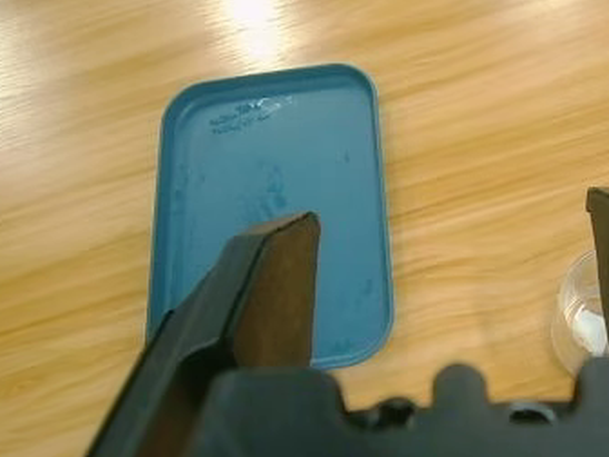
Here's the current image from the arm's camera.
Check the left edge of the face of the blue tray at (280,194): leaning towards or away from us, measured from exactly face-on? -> away
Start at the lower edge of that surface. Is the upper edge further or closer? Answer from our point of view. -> further
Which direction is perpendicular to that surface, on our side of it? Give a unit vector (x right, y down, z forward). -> [-0.33, -0.36, -0.88]
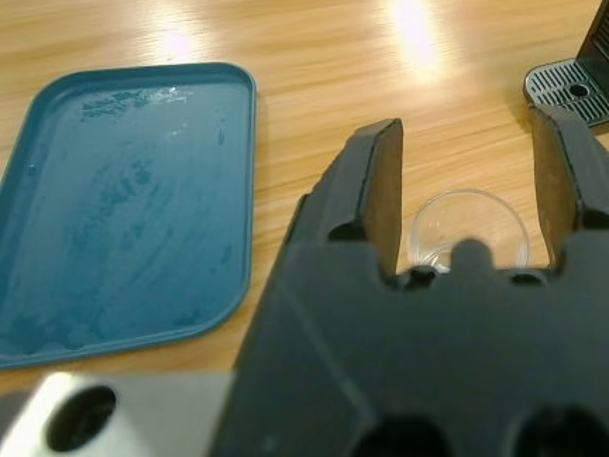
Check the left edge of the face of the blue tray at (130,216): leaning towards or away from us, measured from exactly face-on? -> away
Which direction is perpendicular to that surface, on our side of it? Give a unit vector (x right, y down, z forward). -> [-0.17, -0.42, -0.89]
